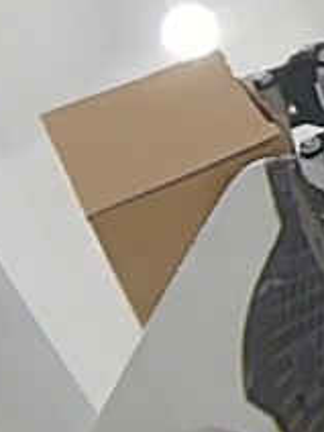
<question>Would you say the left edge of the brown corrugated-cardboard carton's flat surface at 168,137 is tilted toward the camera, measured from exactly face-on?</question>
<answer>Nope</answer>
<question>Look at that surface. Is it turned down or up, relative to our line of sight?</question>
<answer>Up</answer>
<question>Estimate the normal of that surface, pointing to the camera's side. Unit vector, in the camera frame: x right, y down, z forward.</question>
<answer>x=-0.34, y=-0.72, z=-0.61</answer>
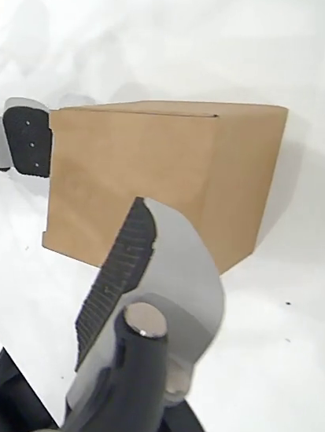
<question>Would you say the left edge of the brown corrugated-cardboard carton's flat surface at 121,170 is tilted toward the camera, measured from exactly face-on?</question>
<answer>Nope</answer>
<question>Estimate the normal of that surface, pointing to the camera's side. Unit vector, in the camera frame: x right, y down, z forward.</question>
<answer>x=-0.39, y=0.21, z=-0.90</answer>
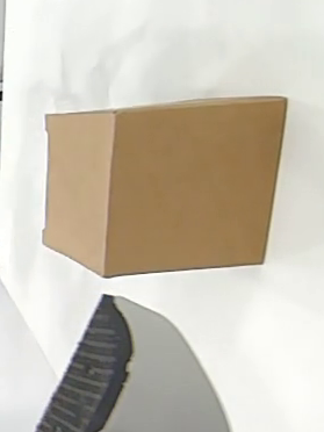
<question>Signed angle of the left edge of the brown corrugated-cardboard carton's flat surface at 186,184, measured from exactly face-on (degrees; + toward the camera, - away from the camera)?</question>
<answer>26</answer>
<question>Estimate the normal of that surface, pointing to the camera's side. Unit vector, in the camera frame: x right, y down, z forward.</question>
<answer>x=0.40, y=0.18, z=-0.90</answer>
